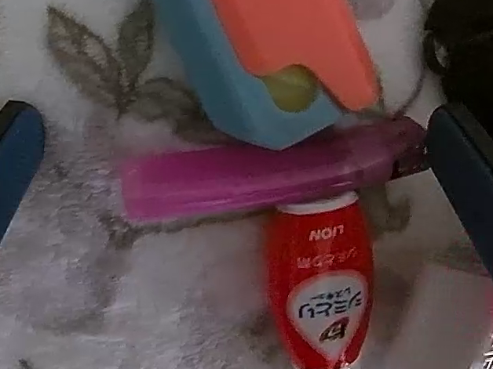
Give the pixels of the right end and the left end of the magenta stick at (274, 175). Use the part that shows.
(425, 141) and (120, 195)
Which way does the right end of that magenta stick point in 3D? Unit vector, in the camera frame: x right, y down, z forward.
x=0.98, y=-0.16, z=0.12
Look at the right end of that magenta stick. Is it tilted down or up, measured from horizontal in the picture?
up
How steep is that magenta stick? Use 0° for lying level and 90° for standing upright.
2°
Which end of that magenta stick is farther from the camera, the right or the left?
the right end
